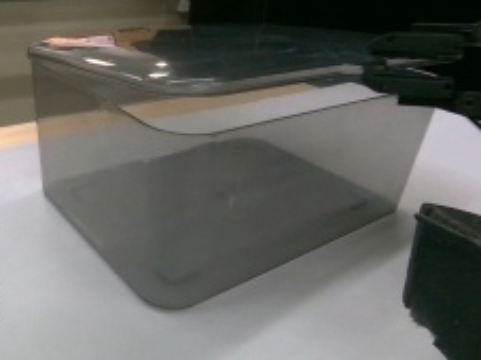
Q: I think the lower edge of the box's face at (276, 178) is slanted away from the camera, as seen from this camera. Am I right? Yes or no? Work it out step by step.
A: Normal (right, down, forward): x=0.67, y=0.42, z=-0.61
Result: yes
